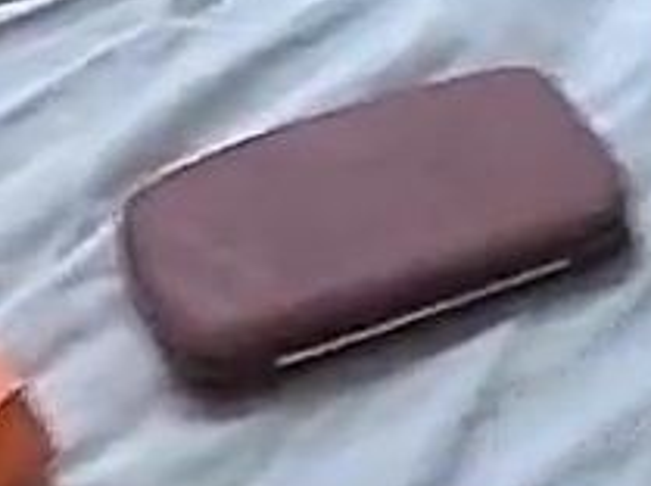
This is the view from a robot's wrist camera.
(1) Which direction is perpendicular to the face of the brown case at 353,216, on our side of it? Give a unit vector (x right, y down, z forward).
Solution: [-0.11, -0.72, -0.69]
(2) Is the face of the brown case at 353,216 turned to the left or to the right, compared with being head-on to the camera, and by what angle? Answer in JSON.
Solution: {"direction": "left", "degrees": 8}
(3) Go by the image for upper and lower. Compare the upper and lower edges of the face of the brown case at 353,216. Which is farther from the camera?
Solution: upper
